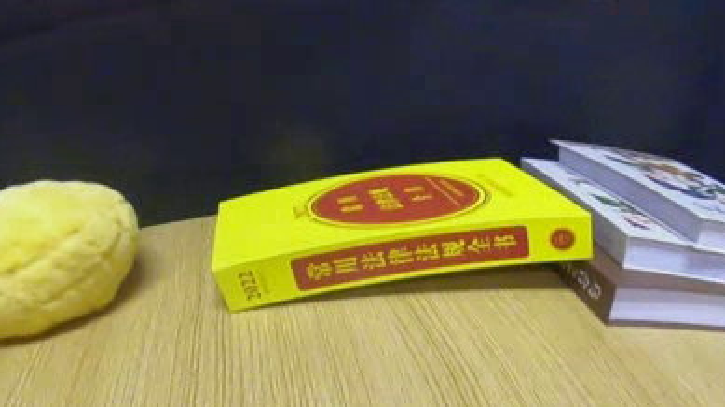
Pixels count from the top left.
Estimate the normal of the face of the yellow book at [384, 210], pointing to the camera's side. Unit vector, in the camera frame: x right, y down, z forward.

(-0.18, -0.92, -0.35)

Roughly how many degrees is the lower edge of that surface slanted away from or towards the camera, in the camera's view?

towards by 68 deg

